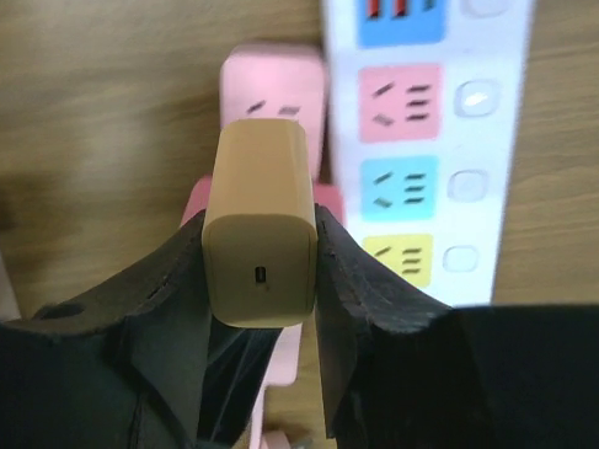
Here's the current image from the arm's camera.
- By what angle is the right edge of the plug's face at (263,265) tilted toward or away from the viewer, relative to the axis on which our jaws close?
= away by 1°
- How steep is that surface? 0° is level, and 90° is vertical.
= 4°
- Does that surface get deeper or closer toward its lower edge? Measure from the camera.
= deeper
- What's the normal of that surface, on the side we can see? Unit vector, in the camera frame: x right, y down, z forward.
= (0.05, 0.60, -0.80)
